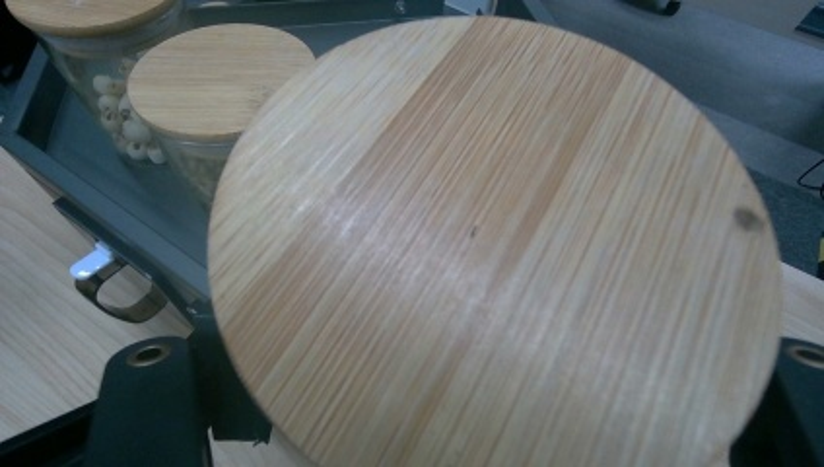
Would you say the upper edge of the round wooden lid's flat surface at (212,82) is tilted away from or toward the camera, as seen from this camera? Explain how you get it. Normal (right, down, forward): x=0.06, y=-0.56, z=-0.83
Result: Away.
